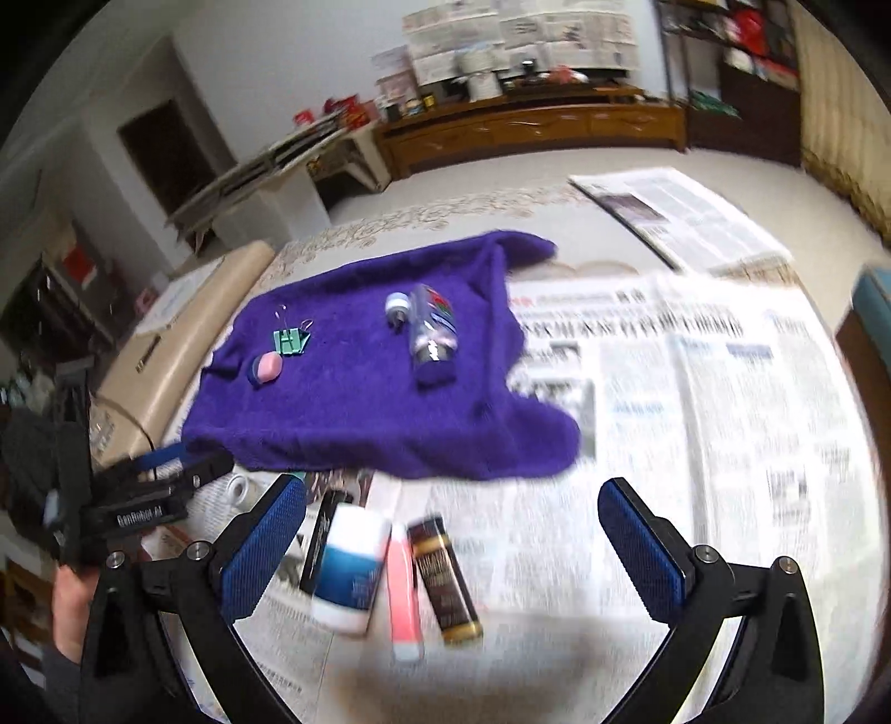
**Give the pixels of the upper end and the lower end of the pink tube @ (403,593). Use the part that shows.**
(397,523) and (411,662)

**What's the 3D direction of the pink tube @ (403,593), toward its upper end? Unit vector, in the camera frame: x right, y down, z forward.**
[-0.11, -0.75, 0.65]

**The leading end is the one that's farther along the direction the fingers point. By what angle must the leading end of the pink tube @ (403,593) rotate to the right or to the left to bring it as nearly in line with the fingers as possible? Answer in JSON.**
{"turn": "right", "degrees": 9}

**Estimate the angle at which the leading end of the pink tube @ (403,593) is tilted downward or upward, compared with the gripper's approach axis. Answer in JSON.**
{"direction": "up", "degrees": 37}

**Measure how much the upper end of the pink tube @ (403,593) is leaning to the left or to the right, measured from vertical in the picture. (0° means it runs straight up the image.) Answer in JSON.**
{"direction": "left", "degrees": 6}

